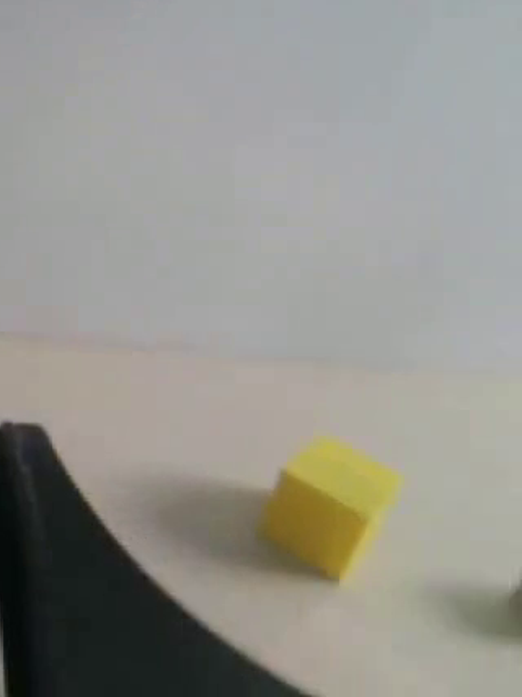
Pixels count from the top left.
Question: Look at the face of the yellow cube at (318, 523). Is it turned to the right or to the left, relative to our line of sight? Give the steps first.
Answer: Normal (right, down, forward): (-0.50, 0.34, -0.80)
Result: Left.

